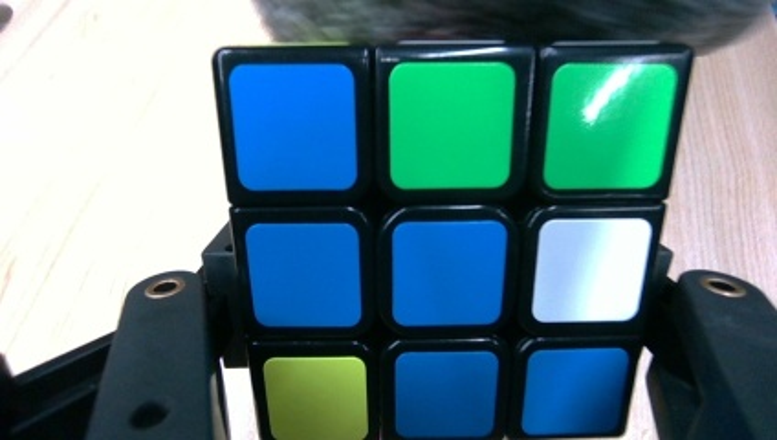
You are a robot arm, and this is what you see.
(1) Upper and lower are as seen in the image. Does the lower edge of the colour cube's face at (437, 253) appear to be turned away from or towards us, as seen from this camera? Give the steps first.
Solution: Normal (right, down, forward): (-0.02, 0.25, -0.97)
Result: Away from us
